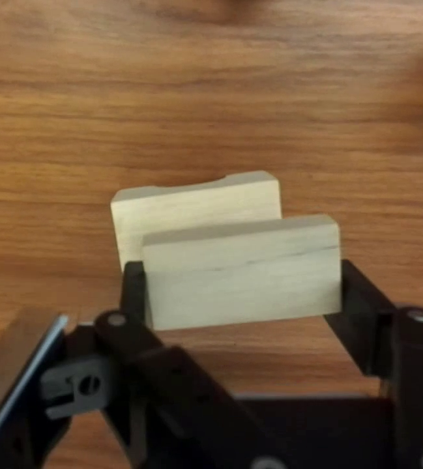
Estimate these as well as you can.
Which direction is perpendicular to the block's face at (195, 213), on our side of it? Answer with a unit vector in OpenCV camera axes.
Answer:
x=0.03, y=0.13, z=-0.99
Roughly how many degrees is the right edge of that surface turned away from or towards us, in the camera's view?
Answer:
0 degrees
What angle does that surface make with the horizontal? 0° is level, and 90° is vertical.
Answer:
8 degrees
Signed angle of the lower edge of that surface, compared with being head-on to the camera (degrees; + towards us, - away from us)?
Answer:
-5
